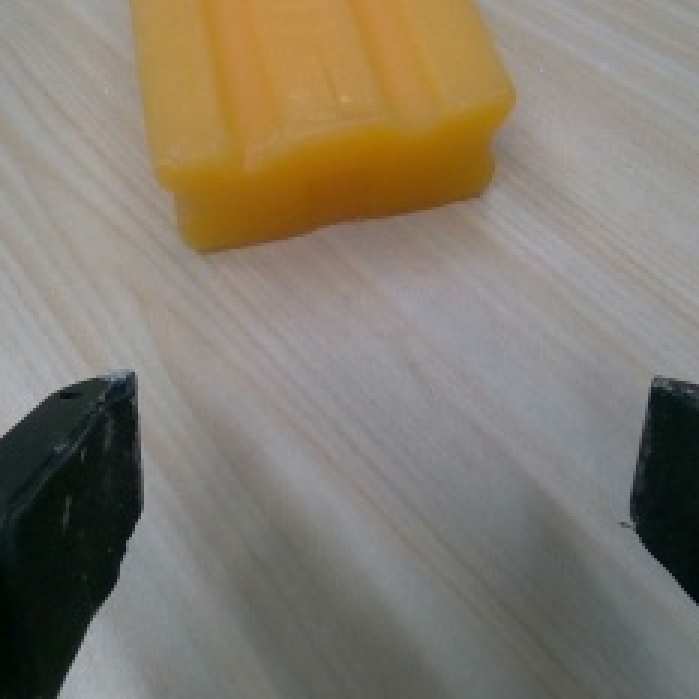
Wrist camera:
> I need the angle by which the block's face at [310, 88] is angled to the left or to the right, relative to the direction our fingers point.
To the left by 3°.
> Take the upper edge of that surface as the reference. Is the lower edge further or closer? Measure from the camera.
Closer.
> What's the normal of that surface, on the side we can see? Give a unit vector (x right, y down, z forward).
(0.01, -0.38, -0.93)
